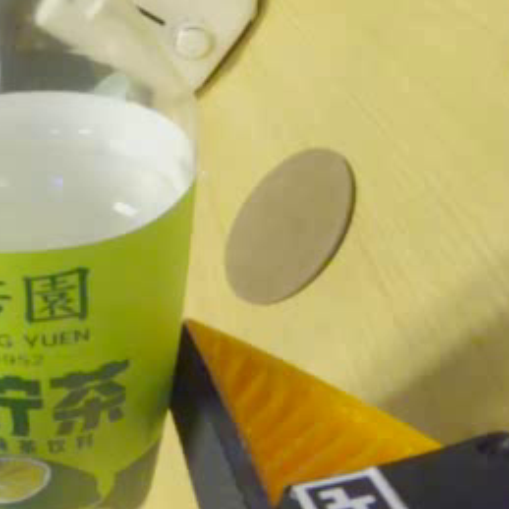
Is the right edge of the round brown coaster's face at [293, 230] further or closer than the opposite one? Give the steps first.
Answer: Normal (right, down, forward): x=-0.76, y=-0.40, z=-0.52
Result: Closer.
